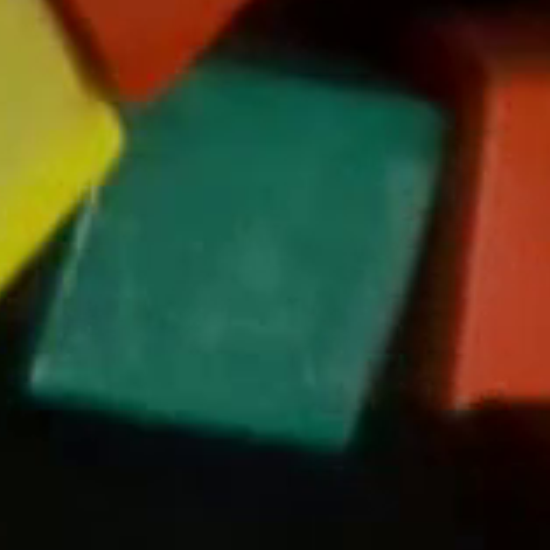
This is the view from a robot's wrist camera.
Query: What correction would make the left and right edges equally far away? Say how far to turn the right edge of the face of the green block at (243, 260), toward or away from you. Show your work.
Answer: Normal (right, down, forward): [0.27, 0.28, -0.92]
Result: Turn it toward me by 16 degrees.
